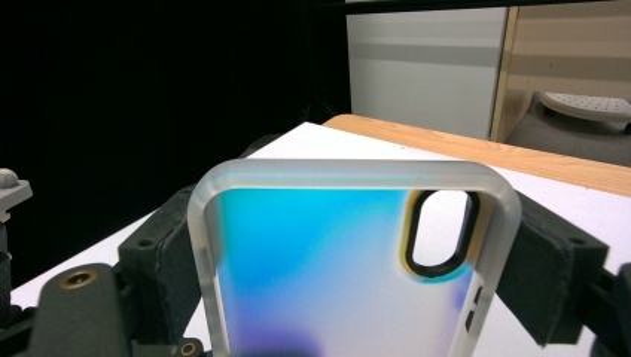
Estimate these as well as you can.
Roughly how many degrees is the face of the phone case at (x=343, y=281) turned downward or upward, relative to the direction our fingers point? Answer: Downward by 4°.
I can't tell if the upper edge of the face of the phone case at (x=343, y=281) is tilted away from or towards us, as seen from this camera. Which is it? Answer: Towards us.
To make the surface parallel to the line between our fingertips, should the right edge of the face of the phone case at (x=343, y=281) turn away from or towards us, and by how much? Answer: Turn it towards us by 2°.
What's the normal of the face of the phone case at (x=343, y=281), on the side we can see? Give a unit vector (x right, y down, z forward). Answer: x=0.04, y=0.38, z=-0.92
